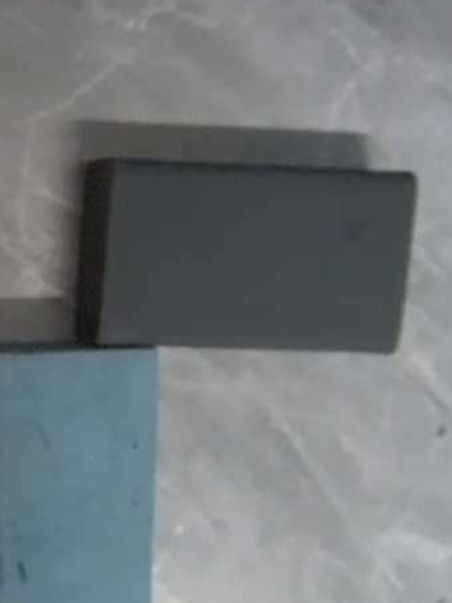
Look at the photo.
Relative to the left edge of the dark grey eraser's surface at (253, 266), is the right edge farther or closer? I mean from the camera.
farther
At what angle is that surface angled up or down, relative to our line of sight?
6 degrees down
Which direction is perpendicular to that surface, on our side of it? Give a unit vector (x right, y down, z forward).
x=0.48, y=0.12, z=-0.87
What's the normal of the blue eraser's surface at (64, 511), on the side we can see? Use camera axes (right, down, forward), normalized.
x=0.48, y=0.10, z=-0.87
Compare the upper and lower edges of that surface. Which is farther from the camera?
the lower edge
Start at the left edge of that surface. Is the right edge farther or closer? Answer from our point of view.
farther
